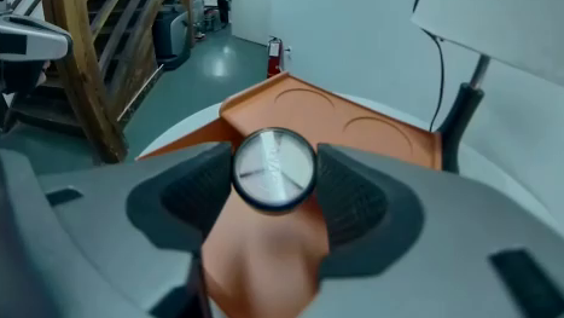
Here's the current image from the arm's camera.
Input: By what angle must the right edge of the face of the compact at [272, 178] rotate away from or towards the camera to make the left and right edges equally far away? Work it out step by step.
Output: Normal (right, down, forward): [0.17, -0.11, -0.98]
Result: Turn it 7° towards the camera
